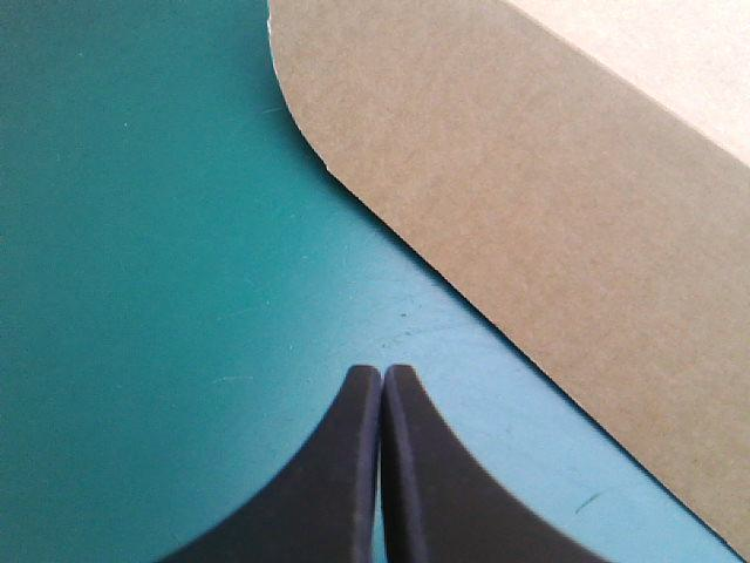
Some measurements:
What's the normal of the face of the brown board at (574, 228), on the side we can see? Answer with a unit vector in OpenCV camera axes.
(-0.51, 0.17, -0.84)
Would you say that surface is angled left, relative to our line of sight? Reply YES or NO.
YES
